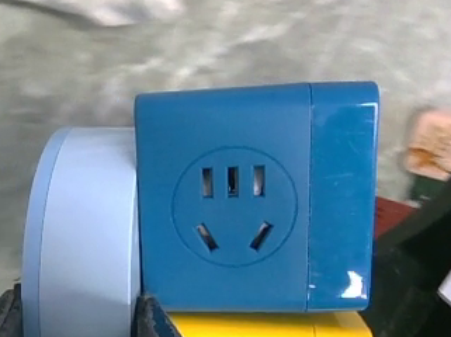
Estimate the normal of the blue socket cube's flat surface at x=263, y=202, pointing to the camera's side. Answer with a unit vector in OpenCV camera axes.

[0.08, 0.01, -1.00]

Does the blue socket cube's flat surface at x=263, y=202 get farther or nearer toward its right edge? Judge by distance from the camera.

Farther.

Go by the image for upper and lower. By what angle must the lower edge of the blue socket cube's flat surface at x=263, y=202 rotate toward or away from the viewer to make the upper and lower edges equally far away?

Turn it toward the viewer by 4 degrees.

